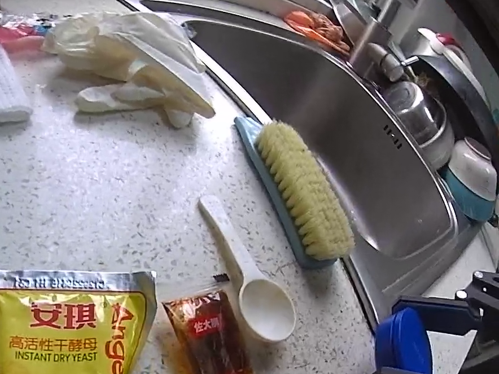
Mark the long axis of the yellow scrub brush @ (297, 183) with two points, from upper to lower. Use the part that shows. (247, 110) and (336, 262)
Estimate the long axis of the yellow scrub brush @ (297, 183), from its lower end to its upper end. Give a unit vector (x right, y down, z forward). (-0.43, -0.79, 0.43)
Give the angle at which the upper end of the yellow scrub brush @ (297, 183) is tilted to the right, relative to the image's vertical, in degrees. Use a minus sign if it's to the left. -30
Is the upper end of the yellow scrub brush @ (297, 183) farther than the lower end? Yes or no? Yes
